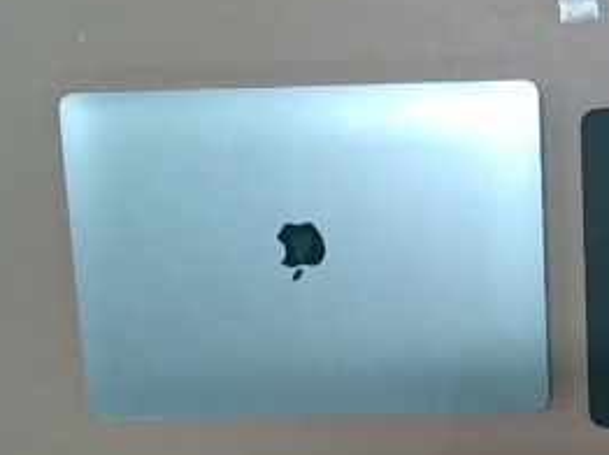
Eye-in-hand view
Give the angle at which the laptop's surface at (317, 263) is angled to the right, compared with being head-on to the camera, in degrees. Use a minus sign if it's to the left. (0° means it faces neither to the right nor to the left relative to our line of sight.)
-18
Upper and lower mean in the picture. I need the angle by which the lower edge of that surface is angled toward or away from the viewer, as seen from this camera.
8° away
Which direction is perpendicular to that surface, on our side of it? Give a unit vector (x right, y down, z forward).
[-0.31, 0.09, -0.95]
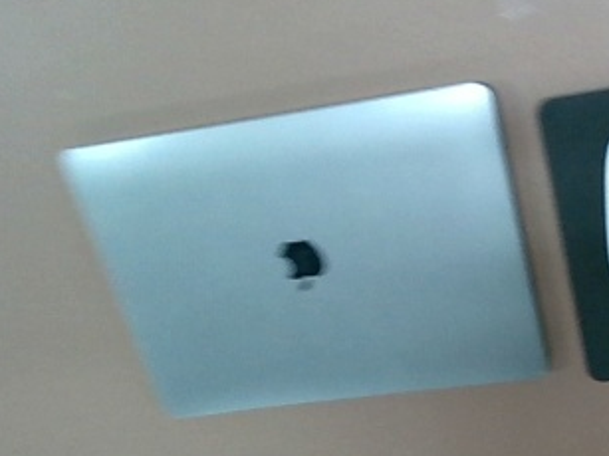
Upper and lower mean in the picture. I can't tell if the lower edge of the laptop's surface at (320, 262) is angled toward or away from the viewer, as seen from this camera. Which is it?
away
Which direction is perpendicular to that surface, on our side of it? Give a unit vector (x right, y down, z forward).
[-0.40, 0.31, -0.86]
